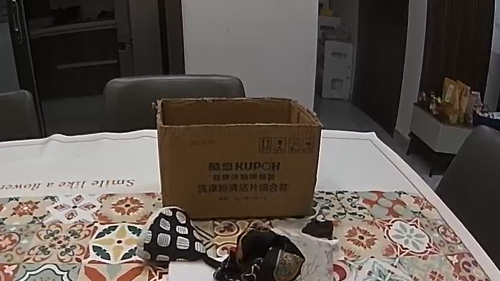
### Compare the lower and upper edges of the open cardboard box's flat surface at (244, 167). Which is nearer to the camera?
The upper edge

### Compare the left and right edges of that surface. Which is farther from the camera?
The right edge

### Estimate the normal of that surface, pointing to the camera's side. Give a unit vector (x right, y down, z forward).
(0.17, 0.37, -0.91)

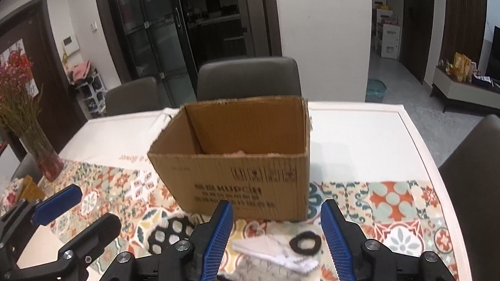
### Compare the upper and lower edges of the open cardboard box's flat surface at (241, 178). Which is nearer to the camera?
The upper edge

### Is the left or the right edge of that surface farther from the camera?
The left edge

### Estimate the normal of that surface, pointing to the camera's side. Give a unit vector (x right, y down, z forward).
(-0.21, 0.64, -0.74)

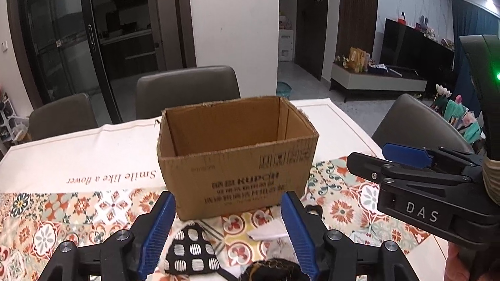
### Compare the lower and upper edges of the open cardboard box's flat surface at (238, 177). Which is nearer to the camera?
The upper edge

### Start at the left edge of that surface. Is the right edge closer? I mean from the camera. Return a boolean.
False

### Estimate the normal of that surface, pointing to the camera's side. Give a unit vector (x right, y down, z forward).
(0.25, 0.59, -0.77)

